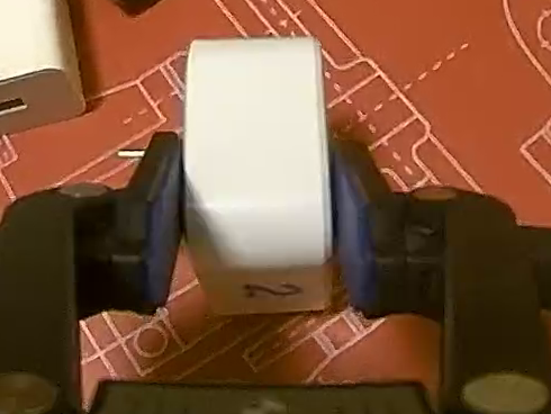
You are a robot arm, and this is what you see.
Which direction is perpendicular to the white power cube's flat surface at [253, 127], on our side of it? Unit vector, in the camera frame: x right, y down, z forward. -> (-0.03, -0.42, -0.91)
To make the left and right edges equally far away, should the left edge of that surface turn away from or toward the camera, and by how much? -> turn it toward the camera by 4 degrees
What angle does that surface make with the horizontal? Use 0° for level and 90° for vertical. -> 7 degrees
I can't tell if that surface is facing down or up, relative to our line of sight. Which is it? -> up
